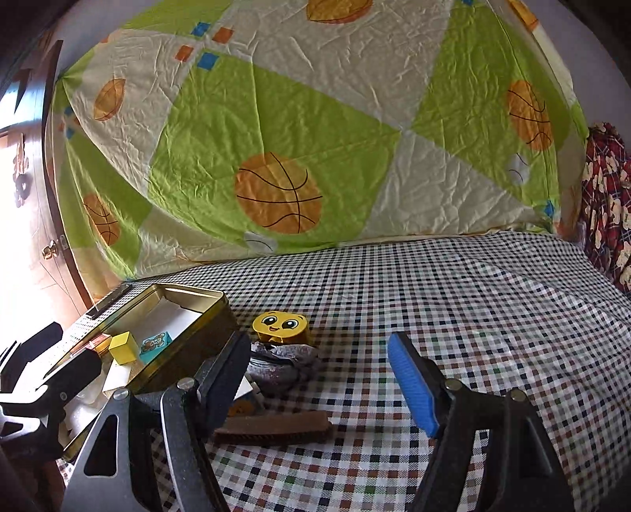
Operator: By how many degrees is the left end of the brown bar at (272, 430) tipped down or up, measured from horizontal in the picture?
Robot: Down by 4°
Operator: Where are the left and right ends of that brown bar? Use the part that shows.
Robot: (212, 431) and (332, 423)
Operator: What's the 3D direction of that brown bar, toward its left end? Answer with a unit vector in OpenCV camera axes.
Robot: x=-0.98, y=0.21, z=0.01
